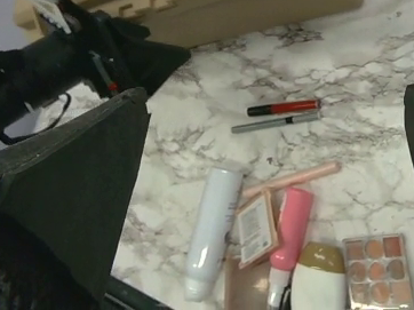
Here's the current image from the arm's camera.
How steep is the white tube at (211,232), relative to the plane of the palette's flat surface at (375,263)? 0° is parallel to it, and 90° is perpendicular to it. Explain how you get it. Ends: lower (195,301); upper (226,169)
Axis, upper to lower (right, down, forward): (-0.22, 0.98, 0.03)
Other normal: (-0.62, -0.14, -0.77)
Result: 1 degree
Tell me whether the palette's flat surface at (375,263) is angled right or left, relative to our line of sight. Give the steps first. Normal (right, down, forward): (-0.62, -0.14, -0.77)
Result: left
